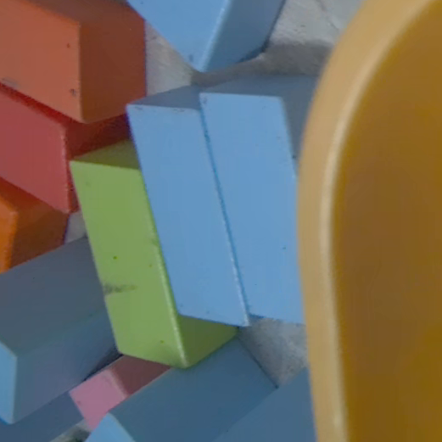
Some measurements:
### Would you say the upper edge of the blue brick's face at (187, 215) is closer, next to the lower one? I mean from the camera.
Yes.

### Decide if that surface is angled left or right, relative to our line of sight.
Left.

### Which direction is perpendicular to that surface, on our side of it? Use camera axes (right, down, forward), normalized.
x=-0.79, y=0.41, z=-0.46

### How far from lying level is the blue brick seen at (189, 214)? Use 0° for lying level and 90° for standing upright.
2°.

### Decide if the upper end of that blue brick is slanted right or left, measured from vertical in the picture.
Left.

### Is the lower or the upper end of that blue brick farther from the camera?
The lower end.

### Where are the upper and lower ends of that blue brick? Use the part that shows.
(160, 92) and (219, 337)

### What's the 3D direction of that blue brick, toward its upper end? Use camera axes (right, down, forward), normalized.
x=-0.26, y=-0.90, z=-0.35

